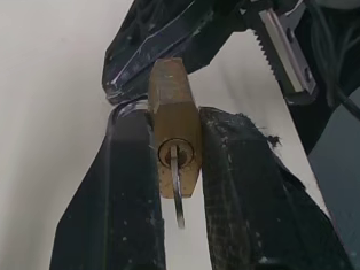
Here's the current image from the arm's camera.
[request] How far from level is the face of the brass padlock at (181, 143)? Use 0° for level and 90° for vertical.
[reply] 69°
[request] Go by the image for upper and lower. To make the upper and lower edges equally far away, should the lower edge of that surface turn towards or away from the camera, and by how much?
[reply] Turn it 21° towards the camera
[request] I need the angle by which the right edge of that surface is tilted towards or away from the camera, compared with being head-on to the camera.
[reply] 5° away
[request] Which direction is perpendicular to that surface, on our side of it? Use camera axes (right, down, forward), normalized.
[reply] [0.08, 0.34, -0.94]
